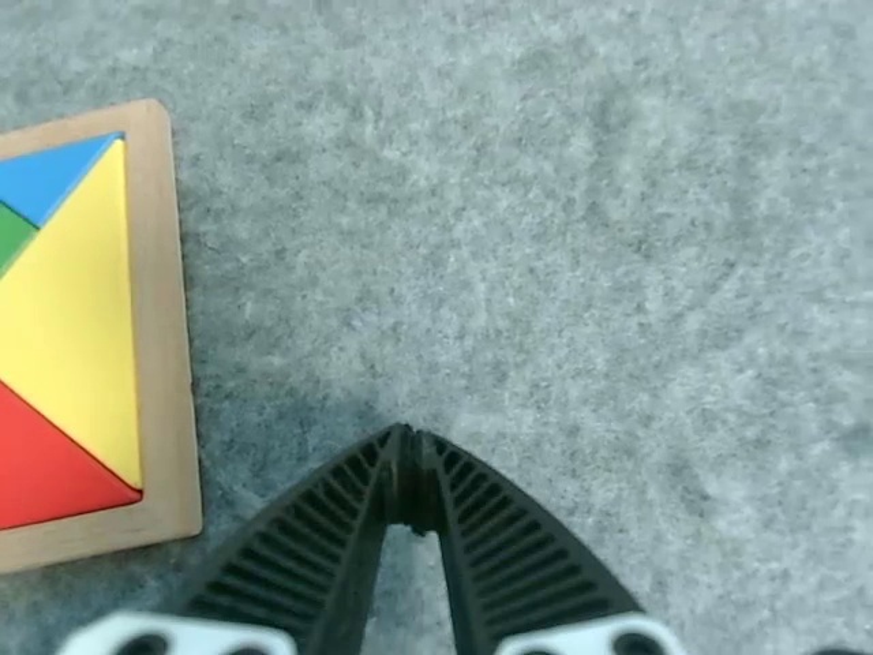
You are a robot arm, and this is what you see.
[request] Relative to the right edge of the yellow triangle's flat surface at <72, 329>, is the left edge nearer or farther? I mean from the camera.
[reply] farther
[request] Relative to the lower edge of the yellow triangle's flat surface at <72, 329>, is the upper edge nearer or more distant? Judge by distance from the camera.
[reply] more distant
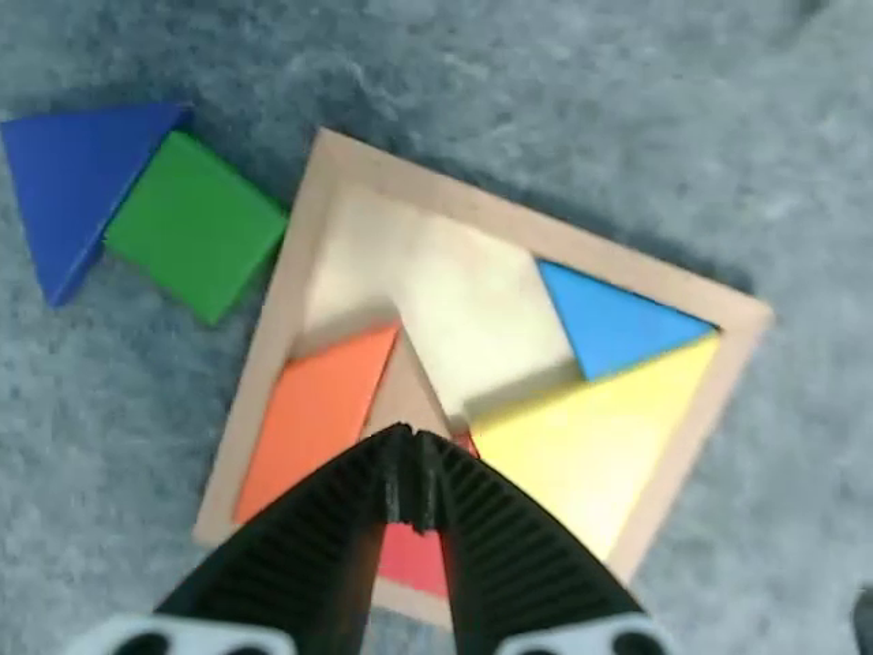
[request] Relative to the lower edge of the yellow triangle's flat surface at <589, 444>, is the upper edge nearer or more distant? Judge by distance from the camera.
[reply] nearer
